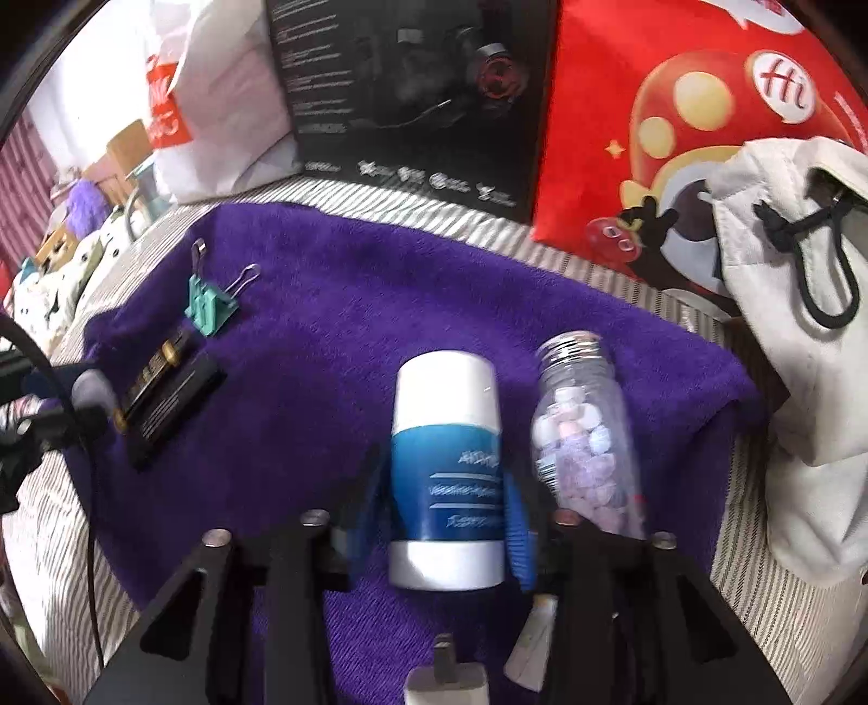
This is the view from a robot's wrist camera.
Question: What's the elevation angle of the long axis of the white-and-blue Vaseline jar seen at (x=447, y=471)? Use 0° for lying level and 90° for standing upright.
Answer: 1 degree

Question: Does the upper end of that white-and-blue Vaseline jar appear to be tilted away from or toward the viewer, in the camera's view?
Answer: away from the viewer

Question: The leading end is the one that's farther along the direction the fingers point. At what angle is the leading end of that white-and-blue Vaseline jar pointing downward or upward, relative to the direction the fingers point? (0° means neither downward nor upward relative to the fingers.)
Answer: upward by 45 degrees

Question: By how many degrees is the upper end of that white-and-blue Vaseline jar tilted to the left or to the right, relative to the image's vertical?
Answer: 0 degrees

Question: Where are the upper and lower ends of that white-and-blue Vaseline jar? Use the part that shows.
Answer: (x=448, y=351) and (x=446, y=590)

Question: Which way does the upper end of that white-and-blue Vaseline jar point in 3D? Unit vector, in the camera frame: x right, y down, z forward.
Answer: [0.02, -0.84, 0.54]

